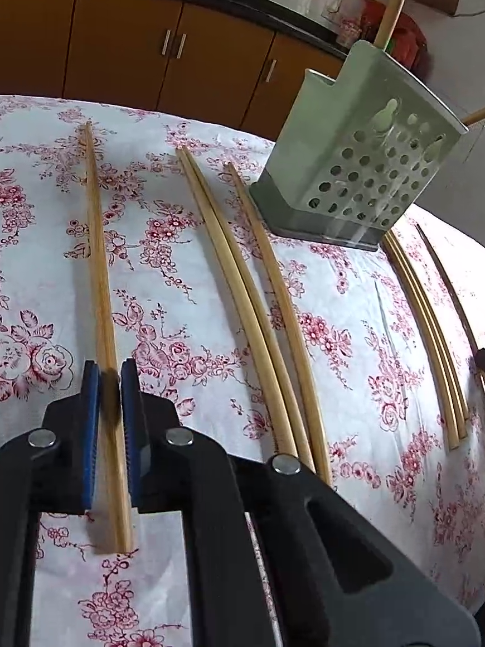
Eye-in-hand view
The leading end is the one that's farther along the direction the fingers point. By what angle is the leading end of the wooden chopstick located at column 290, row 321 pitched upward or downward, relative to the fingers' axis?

36° upward.

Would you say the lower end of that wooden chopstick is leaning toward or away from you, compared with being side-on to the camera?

Toward me.

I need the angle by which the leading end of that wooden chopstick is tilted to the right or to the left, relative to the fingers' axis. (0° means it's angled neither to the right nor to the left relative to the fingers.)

2° to the right.

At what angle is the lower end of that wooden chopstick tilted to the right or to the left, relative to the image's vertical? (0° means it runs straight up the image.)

16° to the right.

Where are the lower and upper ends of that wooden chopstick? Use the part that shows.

column 324, row 486 and column 229, row 162

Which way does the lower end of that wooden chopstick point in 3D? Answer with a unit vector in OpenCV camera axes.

(0.20, 0.85, -0.49)

